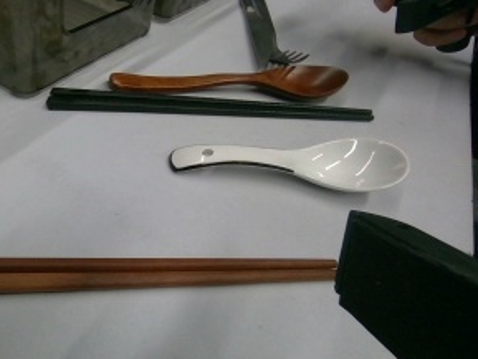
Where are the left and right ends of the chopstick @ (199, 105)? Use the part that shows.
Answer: (47, 98) and (373, 115)
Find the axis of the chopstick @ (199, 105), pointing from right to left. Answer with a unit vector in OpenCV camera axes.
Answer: x=-0.88, y=-0.01, z=-0.47
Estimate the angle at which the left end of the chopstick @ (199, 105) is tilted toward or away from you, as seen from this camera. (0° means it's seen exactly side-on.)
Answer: toward me by 25 degrees
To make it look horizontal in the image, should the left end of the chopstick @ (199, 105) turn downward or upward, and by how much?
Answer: turn it downward by 3 degrees
